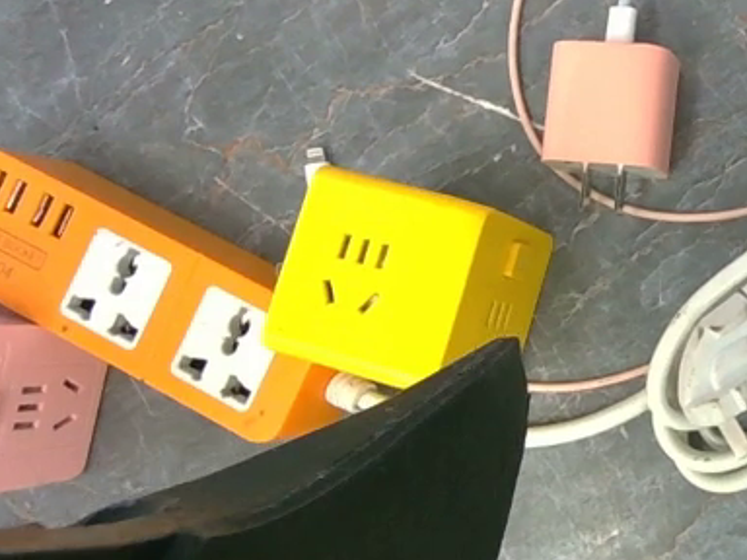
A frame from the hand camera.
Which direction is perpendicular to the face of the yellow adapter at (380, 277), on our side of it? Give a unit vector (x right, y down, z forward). (-0.51, -0.11, -0.86)
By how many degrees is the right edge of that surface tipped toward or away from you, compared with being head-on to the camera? toward me by 30 degrees
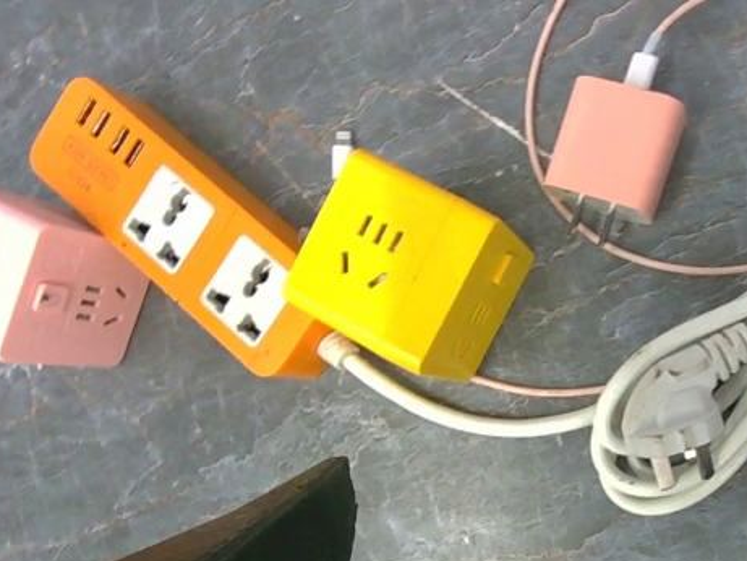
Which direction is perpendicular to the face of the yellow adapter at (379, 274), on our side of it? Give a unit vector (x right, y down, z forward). (-0.42, -0.18, -0.89)
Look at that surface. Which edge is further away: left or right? the left edge
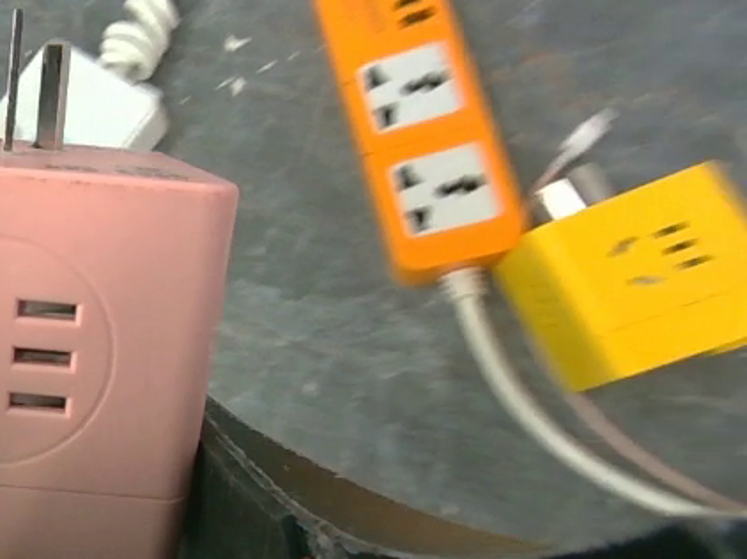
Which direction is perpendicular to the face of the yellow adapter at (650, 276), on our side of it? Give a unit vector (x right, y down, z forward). (0.07, -0.23, -0.97)
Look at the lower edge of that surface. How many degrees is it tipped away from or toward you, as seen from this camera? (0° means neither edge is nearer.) toward me by 14 degrees
